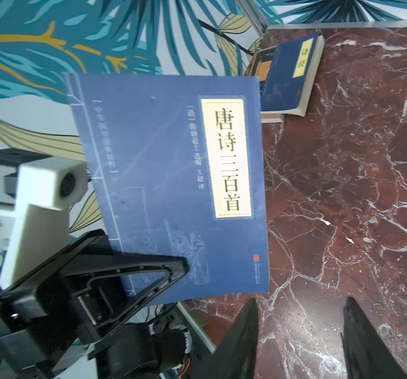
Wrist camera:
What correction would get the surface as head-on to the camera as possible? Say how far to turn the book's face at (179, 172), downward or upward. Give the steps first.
Normal (right, down, forward): x=-0.24, y=0.30, z=-0.92
Result: Turn it 14 degrees up.
